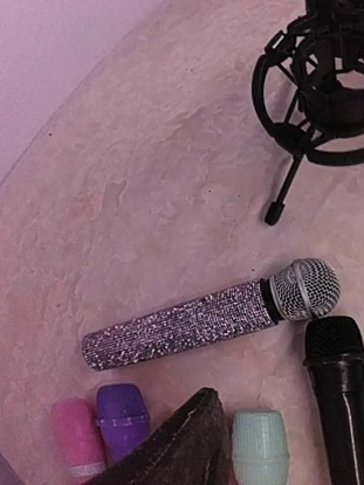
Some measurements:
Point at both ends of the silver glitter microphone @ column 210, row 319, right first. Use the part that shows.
column 337, row 278 and column 83, row 356
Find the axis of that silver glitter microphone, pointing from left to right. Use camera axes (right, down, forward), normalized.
x=0.87, y=-0.31, z=-0.37
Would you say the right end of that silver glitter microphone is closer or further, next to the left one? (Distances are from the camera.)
closer
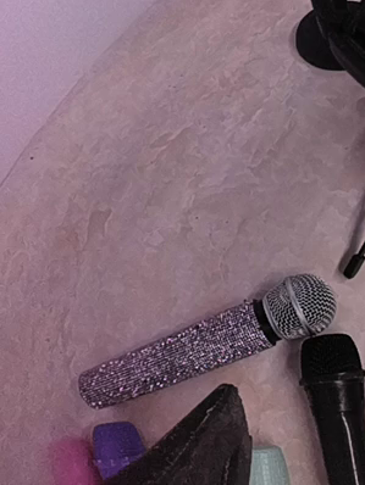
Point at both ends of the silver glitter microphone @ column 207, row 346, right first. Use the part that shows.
column 332, row 292 and column 80, row 394
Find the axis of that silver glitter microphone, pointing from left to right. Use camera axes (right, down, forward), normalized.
x=0.86, y=-0.39, z=-0.34
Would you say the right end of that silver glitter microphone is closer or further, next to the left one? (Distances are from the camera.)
closer
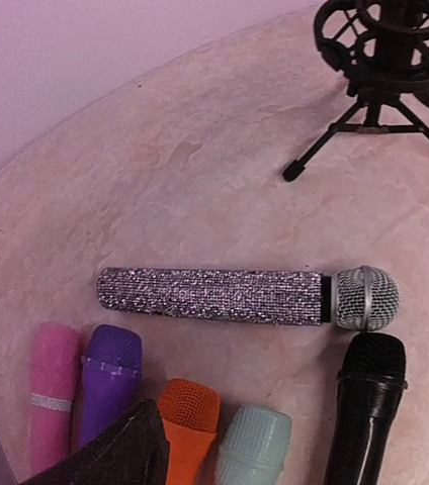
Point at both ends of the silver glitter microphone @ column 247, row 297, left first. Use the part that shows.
column 97, row 285 and column 399, row 303
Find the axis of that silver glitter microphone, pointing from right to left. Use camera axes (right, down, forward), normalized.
x=-0.95, y=-0.03, z=0.32
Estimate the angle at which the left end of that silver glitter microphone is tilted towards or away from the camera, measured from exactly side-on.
16 deg away
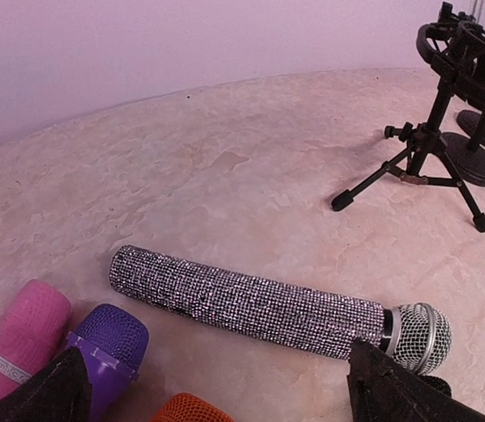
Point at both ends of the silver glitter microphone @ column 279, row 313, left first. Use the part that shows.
column 110, row 268 and column 451, row 340
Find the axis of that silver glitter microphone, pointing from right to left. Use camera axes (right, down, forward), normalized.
x=-0.97, y=-0.18, z=0.18
